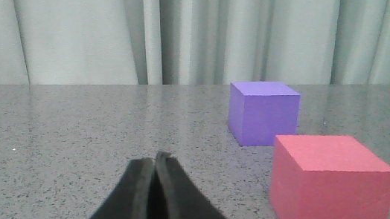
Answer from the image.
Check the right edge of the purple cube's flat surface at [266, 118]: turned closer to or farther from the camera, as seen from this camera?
Farther from the camera
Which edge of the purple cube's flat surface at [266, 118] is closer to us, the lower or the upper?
The upper edge
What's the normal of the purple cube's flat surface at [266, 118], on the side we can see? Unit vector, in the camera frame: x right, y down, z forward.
x=0.13, y=0.33, z=-0.93
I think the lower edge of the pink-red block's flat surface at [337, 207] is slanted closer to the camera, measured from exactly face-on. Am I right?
No
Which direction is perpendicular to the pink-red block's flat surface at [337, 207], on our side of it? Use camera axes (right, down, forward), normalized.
x=0.06, y=0.33, z=-0.94
